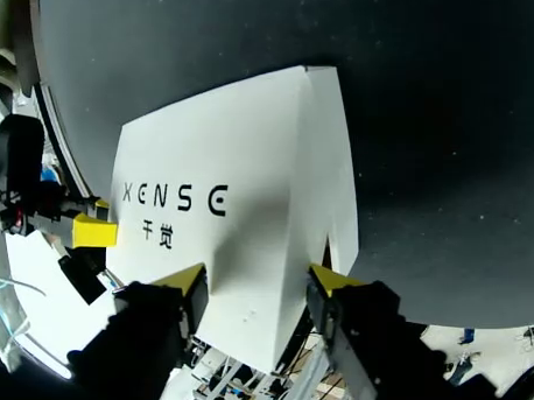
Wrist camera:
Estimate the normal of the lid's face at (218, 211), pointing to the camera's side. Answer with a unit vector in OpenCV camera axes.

x=-0.53, y=-0.07, z=-0.84

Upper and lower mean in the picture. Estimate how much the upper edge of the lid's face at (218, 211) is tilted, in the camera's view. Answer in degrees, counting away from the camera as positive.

4

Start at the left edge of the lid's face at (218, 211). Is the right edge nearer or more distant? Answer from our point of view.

Nearer.

